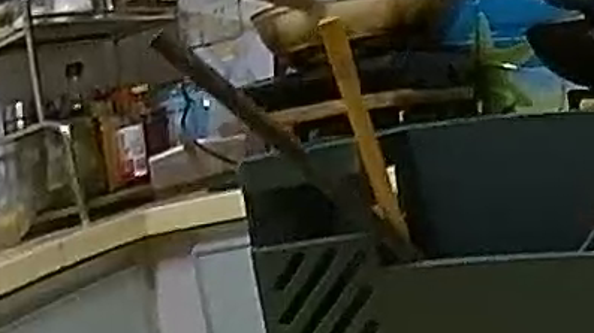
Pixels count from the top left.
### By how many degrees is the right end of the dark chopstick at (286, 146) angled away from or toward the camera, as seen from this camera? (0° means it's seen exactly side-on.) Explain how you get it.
Ends: right (413, 263); left (158, 35)
Axis, left to right (right, down, forward): x=0.72, y=0.68, z=0.08
Result: 4 degrees away from the camera

